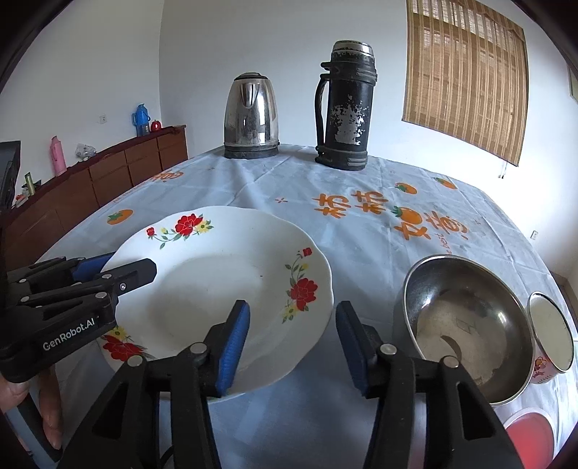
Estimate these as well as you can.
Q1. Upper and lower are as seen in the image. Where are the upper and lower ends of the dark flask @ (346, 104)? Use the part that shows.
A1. (351, 40) and (339, 169)

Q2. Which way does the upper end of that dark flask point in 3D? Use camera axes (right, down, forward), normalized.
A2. (0.04, -0.82, -0.57)

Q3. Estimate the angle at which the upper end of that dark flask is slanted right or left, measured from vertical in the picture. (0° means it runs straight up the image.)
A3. 6 deg right

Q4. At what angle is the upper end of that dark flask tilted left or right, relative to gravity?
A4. 1 deg right

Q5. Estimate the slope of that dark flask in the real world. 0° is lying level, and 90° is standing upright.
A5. 89 deg

